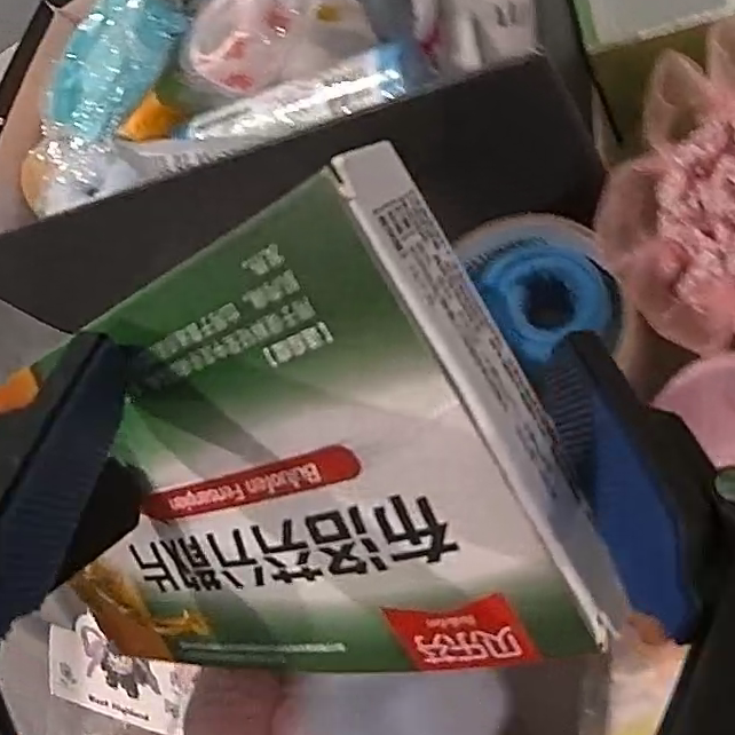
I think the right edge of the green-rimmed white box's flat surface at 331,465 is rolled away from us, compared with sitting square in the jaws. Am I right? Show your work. Normal (right, down, forward): [-0.45, 0.37, -0.81]
Line between the fingertips: [1.00, 0.00, 0.04]
Result: no
